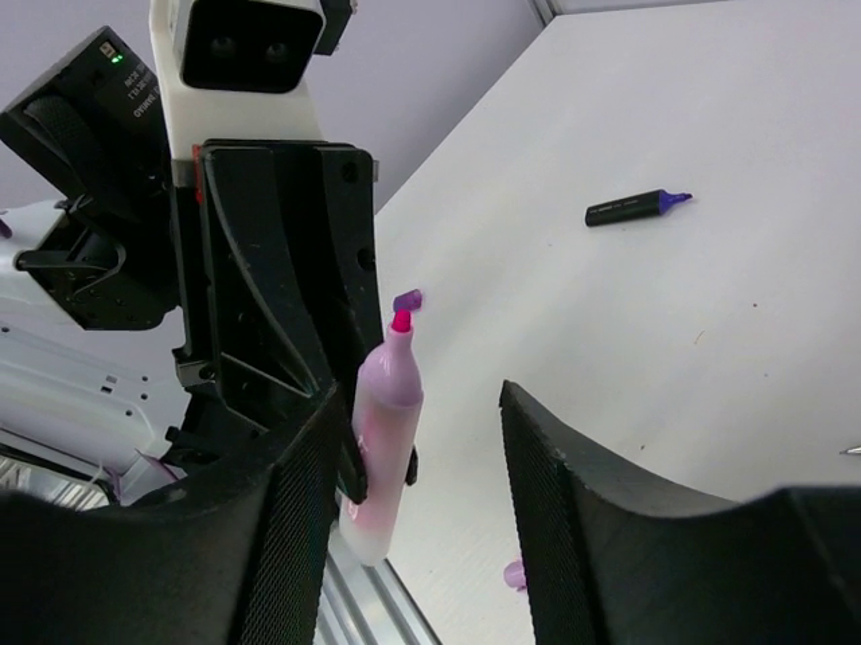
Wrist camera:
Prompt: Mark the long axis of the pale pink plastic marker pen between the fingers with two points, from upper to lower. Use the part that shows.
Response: [400, 310] and [371, 565]

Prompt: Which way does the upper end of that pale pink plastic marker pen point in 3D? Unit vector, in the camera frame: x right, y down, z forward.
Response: [0.13, -0.88, -0.45]

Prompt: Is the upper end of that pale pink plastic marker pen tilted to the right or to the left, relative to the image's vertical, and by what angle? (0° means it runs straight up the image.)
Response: Right by 6°.

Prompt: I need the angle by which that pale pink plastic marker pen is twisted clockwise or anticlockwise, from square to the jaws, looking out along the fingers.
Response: Clockwise by 8°.

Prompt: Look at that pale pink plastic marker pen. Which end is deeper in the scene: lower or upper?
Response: Lower.

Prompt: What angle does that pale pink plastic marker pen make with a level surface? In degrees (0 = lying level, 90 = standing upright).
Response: 44°.

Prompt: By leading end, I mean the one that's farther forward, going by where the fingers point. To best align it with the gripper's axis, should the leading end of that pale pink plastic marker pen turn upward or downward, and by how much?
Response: Turn it down by 68°.

